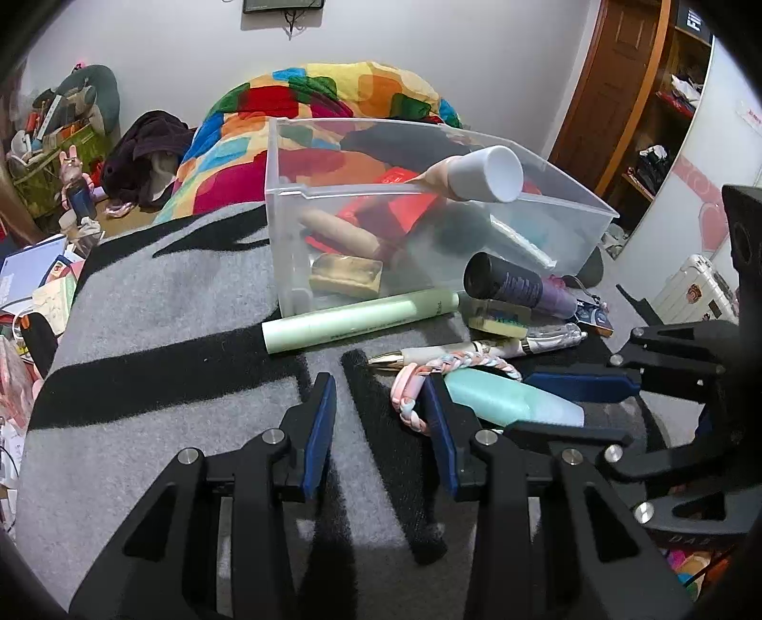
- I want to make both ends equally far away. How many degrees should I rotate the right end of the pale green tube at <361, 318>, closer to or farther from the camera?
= turn it closer to the camera by 17°
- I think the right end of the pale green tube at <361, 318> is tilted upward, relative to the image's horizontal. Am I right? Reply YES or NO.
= YES
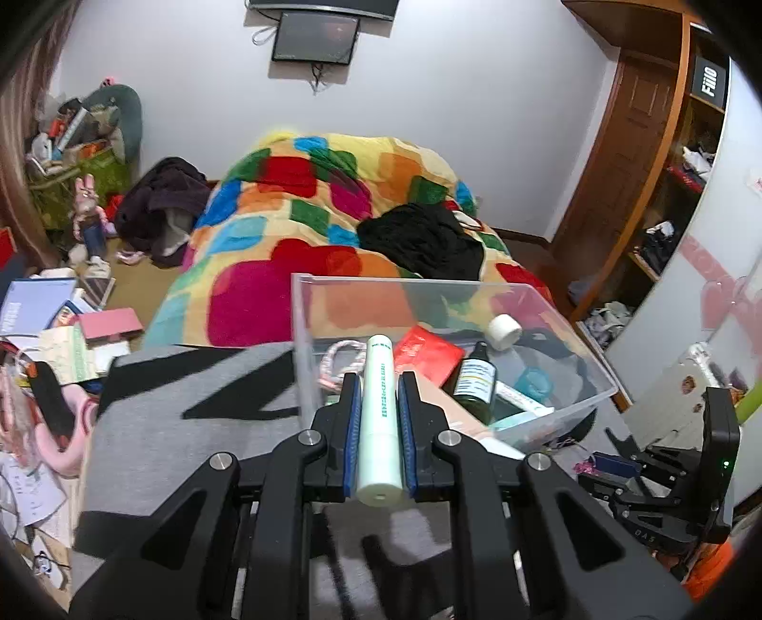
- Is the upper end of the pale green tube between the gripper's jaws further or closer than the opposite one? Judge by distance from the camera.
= further
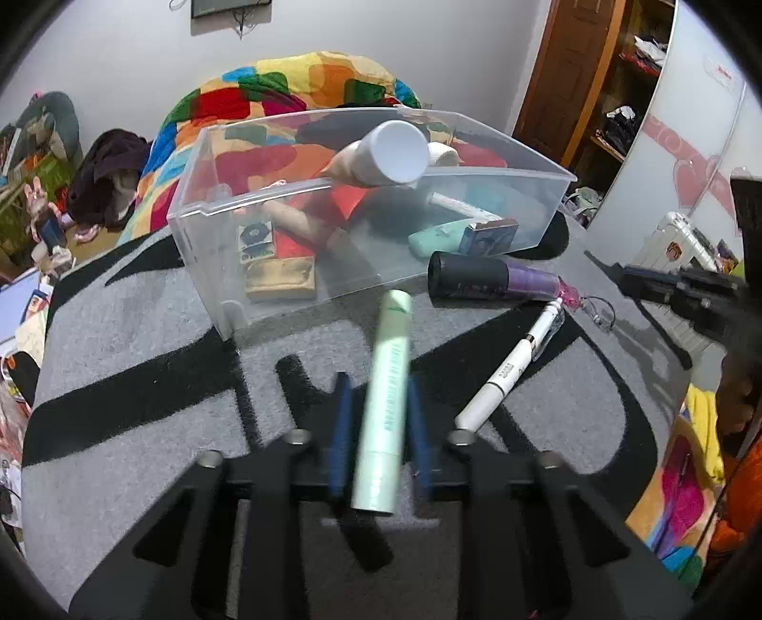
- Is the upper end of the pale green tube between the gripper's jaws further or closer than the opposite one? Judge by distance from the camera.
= further
